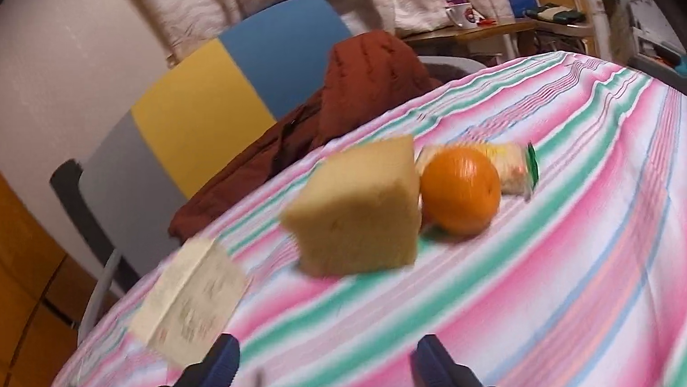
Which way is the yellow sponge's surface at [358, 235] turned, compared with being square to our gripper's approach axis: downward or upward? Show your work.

Normal (right, down, forward): (-0.19, 0.48, -0.86)
Fingers: (-0.06, -0.01, 1.00)
Result: Down.

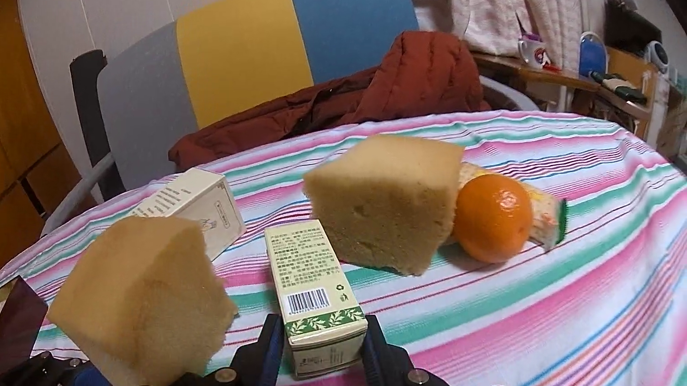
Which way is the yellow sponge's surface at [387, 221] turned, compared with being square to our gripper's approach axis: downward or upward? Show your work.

Normal (right, down, forward): (-0.35, 0.42, -0.84)
Fingers: (-0.08, -0.06, 0.99)
Result: Down.

